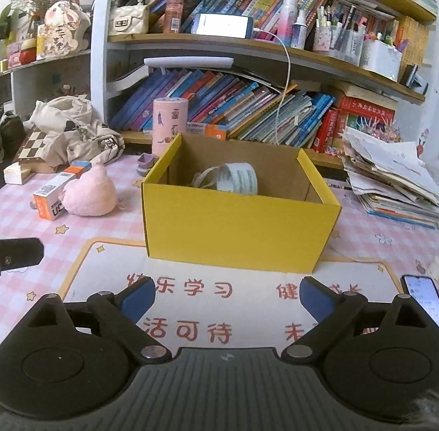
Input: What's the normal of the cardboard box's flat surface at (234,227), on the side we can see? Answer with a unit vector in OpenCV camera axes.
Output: x=-0.05, y=0.57, z=-0.82
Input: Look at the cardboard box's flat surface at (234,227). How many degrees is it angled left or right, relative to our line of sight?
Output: 0°
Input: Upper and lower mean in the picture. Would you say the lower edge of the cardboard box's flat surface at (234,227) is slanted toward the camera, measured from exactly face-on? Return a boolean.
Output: False
